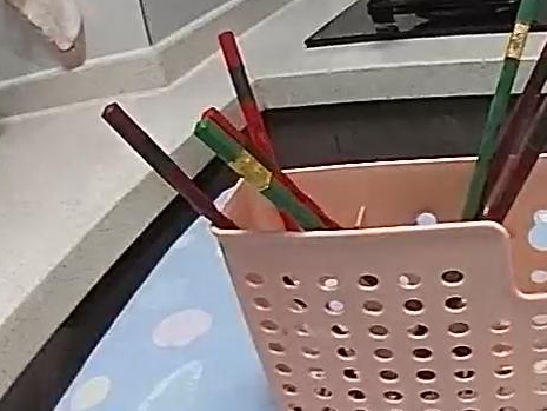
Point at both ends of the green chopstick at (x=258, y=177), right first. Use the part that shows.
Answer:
(x=319, y=230) and (x=198, y=123)
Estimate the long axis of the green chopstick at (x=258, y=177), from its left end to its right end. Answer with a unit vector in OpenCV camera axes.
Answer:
x=0.67, y=0.57, z=0.47
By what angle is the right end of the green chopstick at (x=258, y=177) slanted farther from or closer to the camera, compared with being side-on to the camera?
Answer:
Farther from the camera by 26°
